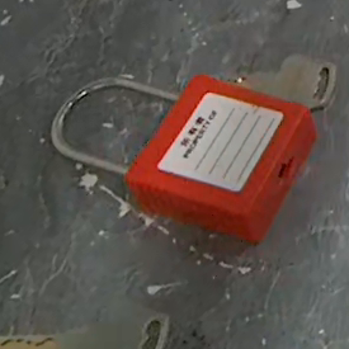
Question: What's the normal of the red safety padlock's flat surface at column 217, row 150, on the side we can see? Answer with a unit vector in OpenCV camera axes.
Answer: x=-0.27, y=-0.47, z=-0.84

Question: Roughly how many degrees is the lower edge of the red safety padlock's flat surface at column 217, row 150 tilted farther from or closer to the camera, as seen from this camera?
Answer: 30° closer

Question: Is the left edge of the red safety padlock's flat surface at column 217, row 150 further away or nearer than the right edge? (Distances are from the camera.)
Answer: Further away

